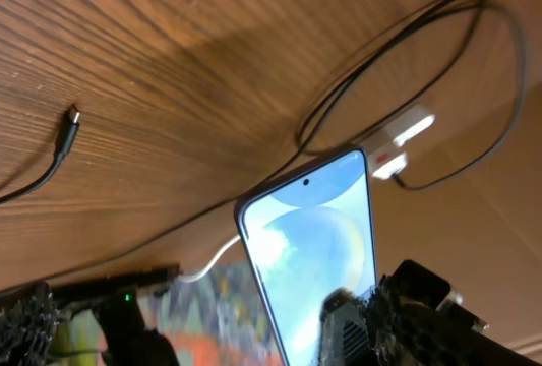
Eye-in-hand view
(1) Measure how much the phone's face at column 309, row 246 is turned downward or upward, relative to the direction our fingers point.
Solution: upward by 5 deg
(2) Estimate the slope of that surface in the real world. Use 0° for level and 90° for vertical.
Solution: 40 deg
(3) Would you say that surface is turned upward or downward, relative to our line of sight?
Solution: downward
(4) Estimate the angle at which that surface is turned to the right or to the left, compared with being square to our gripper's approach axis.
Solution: to the right by 23 deg
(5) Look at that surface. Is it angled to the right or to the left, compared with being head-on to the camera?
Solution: to the right
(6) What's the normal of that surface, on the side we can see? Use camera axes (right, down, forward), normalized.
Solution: [0.52, 0.34, -0.79]
